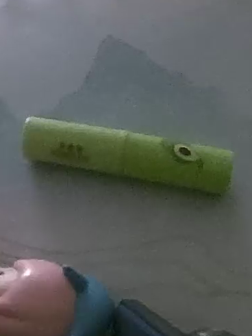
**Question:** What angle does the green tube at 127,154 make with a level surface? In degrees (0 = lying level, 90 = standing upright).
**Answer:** 0°

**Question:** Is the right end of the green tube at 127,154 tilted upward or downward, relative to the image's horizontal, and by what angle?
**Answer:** 10° down

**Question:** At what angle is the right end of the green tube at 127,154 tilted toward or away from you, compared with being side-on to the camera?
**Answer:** 6° toward

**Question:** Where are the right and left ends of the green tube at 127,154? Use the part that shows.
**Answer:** 231,174 and 22,136

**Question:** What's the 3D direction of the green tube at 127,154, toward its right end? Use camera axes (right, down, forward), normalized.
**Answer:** (0.98, 0.18, -0.11)

